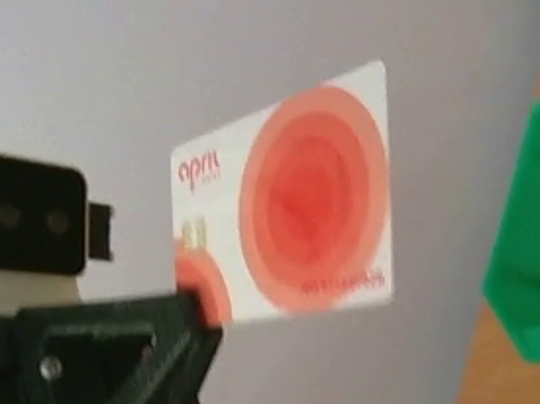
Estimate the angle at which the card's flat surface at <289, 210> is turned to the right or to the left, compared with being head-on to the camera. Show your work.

Normal (right, down, forward): (-0.75, -0.14, -0.65)
Result: to the left by 48 deg

